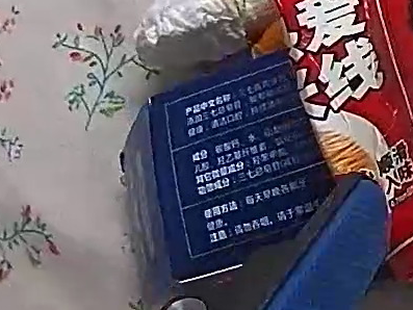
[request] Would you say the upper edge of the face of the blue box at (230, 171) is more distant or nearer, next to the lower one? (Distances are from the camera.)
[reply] more distant
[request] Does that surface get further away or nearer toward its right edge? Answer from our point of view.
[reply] nearer
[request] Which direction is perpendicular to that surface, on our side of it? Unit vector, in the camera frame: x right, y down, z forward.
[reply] (-0.45, -0.31, -0.83)
